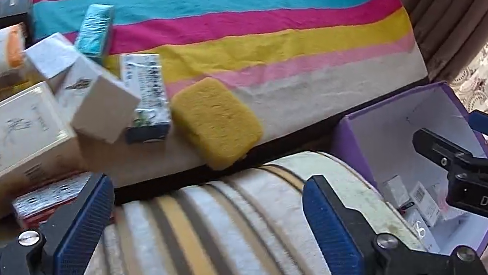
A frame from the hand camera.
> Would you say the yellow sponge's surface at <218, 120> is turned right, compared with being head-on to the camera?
Yes
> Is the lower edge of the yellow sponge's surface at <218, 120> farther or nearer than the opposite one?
Nearer
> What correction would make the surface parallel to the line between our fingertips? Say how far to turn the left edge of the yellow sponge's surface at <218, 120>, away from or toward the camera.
Turn it away from the camera by 12°
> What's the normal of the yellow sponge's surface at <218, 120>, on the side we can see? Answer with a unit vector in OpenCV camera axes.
[0.32, -0.47, -0.82]
